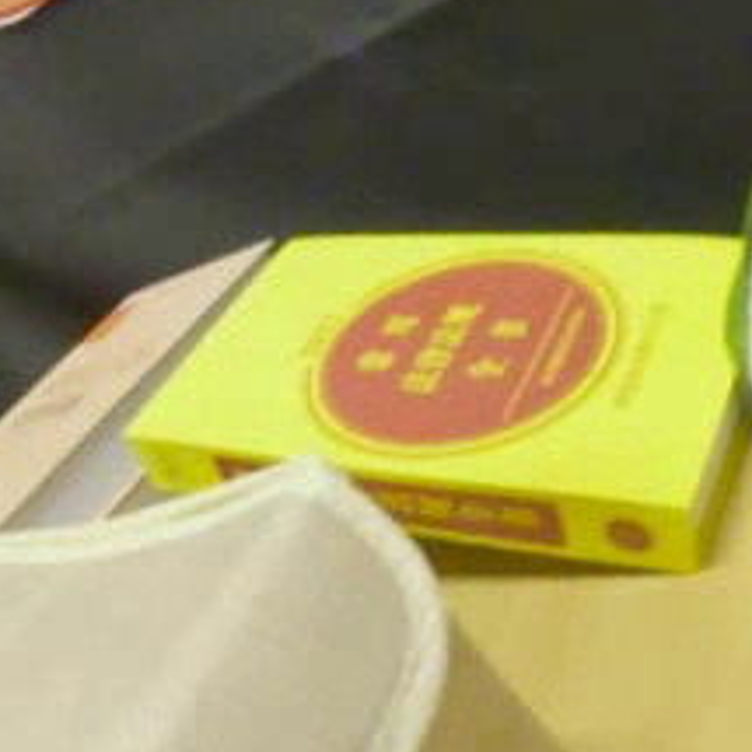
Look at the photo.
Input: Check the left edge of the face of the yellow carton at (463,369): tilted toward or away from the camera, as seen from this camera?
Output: Away
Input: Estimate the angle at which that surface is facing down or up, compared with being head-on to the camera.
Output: Up by 52°
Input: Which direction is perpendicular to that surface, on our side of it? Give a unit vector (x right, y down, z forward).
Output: [-0.32, -0.75, -0.57]
